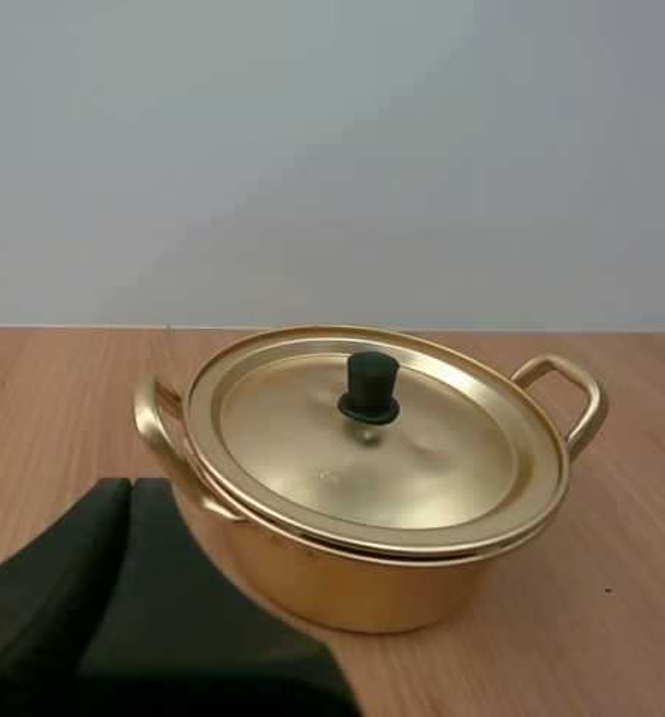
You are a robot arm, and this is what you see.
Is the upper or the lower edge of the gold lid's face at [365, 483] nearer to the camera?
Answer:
the lower edge
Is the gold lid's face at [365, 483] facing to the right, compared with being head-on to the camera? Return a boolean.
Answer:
true
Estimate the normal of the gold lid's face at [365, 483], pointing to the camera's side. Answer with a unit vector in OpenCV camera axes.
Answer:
[0.11, -0.87, -0.49]
